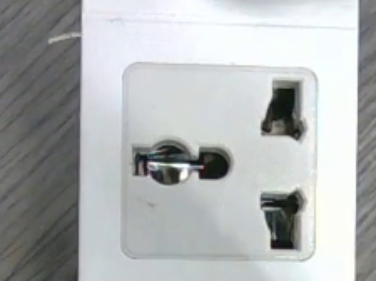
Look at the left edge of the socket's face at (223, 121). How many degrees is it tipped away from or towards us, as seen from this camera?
3° towards
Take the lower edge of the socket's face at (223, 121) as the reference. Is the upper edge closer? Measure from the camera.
no
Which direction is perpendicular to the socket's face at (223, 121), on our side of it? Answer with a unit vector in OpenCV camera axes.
[0.01, -0.18, -0.98]
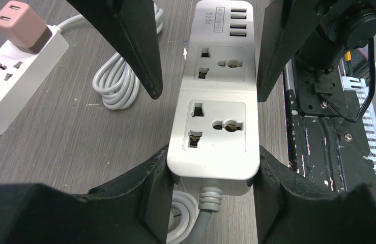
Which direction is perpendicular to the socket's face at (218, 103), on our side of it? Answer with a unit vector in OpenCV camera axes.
[-0.10, -0.53, -0.84]
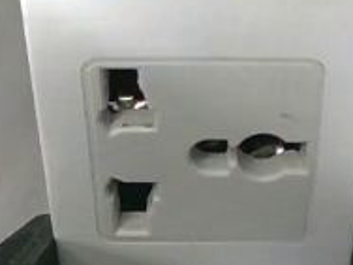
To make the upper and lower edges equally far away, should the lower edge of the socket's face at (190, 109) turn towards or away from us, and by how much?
turn it 32° towards us
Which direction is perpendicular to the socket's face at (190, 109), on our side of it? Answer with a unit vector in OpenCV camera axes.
[-0.01, 0.56, -0.83]
